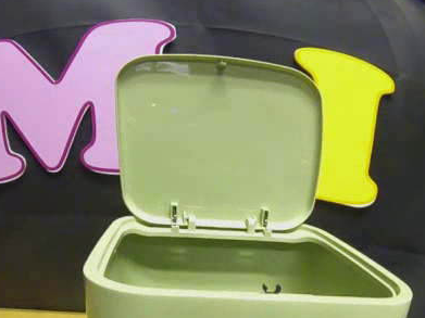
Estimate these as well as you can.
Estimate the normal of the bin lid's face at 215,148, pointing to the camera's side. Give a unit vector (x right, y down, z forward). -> (0.11, 0.02, -0.99)
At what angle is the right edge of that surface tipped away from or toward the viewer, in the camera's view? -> Away by 7°.
